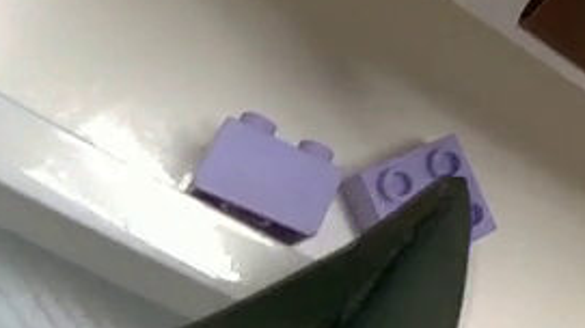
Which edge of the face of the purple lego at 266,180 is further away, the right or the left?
the right edge
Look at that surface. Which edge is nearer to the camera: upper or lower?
the lower edge
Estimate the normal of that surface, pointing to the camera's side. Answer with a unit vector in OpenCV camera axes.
(0.25, -0.20, -0.95)
